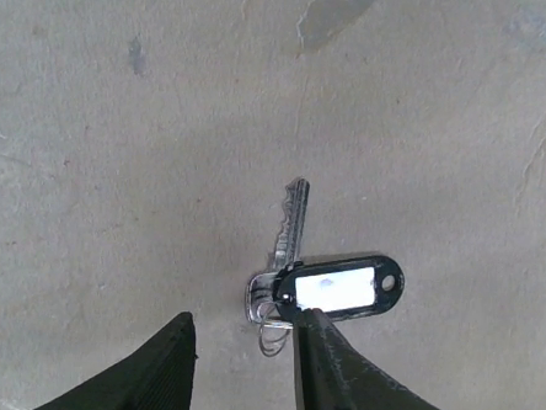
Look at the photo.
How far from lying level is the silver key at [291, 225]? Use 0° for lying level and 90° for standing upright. 1 degree
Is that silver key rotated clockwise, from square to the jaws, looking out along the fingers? yes
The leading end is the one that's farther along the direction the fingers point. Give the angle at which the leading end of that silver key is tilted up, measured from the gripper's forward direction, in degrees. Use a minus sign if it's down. 50
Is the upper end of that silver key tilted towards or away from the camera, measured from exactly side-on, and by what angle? towards by 7 degrees
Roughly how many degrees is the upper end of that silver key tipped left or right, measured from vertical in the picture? right by 12 degrees
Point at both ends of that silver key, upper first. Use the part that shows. [301, 178] and [282, 272]
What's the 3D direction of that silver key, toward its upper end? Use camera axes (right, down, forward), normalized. (0.20, -0.98, -0.10)
